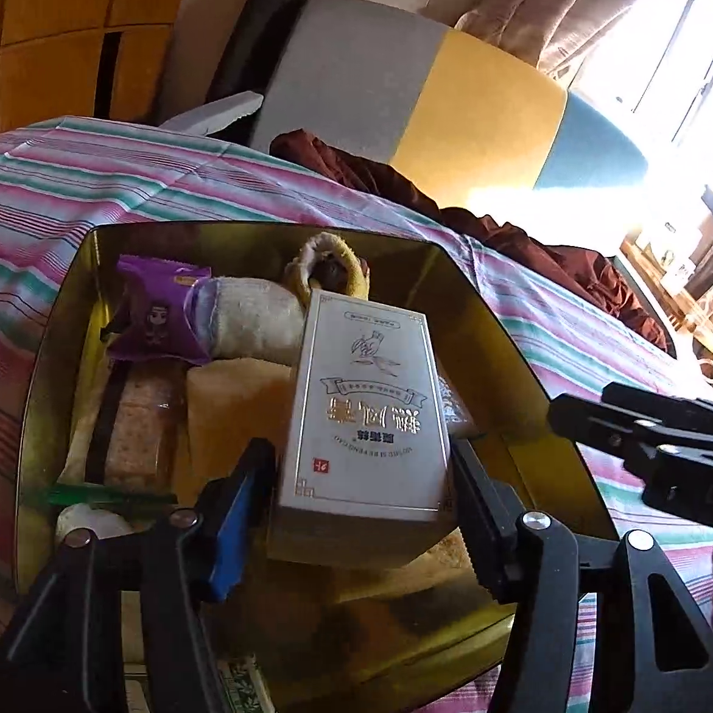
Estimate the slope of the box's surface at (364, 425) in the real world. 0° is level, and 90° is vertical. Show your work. Normal (right, down, forward): x=0.24, y=-0.69, z=-0.68
Up: x=0.32, y=-0.64, z=-0.69
Result: 5 deg
